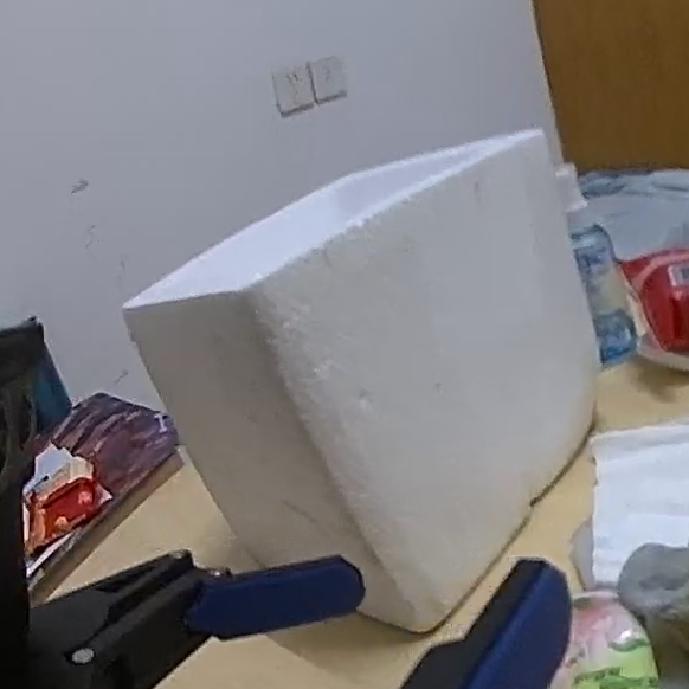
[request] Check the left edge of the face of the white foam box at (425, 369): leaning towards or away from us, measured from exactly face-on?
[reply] Towards us
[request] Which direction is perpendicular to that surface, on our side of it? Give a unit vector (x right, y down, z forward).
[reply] [0.58, 0.01, -0.82]
